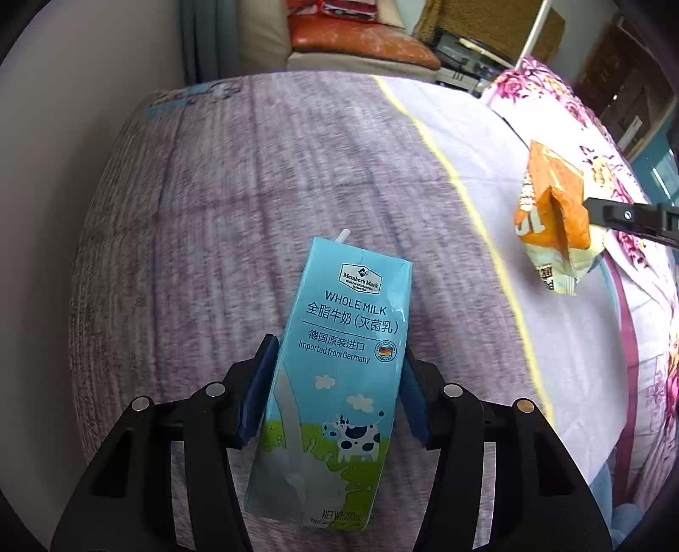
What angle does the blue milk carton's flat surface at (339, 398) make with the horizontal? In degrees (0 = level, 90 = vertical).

3°

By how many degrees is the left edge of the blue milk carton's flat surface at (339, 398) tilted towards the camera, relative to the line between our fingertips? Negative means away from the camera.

6

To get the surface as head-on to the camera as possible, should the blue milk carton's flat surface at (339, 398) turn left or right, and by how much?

turn it left by 8°

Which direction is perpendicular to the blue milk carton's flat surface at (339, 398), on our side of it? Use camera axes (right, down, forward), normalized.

[0.14, -0.43, -0.89]

